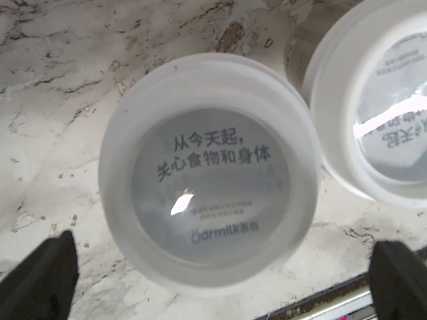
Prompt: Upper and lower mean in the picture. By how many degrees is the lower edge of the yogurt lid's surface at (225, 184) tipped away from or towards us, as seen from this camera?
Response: Away by 31 deg

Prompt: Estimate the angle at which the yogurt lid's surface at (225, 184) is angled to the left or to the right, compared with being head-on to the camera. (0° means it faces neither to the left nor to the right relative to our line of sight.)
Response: Right by 2 deg

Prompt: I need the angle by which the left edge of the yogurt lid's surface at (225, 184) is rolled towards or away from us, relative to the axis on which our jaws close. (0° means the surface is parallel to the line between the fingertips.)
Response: Towards by 2 deg

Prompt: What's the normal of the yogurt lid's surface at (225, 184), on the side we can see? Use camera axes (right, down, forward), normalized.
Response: (0.01, 0.46, -0.89)

